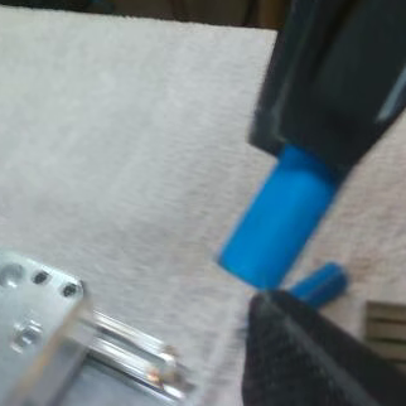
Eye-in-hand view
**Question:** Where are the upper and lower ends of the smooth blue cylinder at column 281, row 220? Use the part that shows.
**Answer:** column 322, row 161 and column 240, row 278

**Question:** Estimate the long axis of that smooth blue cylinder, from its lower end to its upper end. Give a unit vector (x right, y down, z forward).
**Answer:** (0.55, -0.83, -0.05)

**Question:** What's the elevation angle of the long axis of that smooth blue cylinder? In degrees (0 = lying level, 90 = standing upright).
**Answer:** 32 degrees.

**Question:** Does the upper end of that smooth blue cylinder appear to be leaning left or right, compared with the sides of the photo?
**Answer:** Right.

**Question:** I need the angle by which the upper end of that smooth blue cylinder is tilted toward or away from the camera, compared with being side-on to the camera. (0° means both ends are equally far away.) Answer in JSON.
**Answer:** {"direction": "toward", "degrees": 1}

